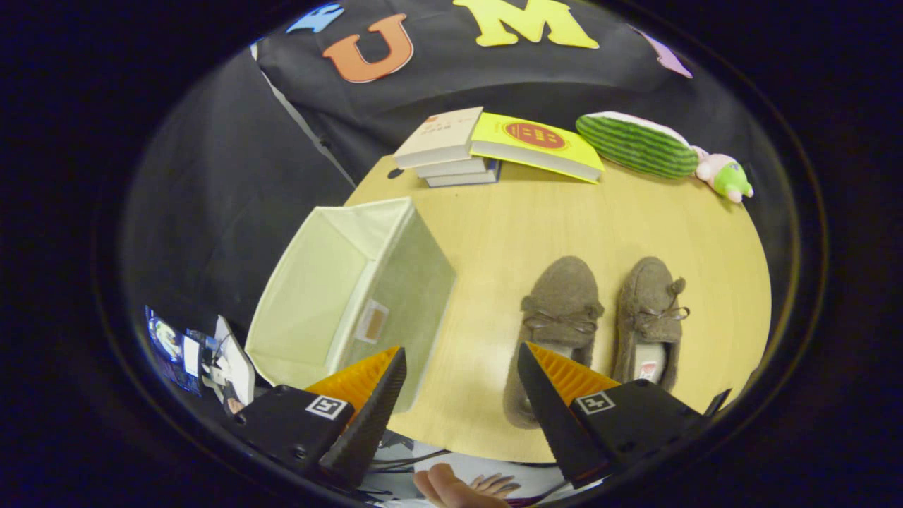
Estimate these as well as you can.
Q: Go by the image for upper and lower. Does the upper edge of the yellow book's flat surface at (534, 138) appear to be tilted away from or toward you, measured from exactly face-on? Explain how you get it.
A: Normal (right, down, forward): (0.01, -0.49, -0.87)
Result: Away
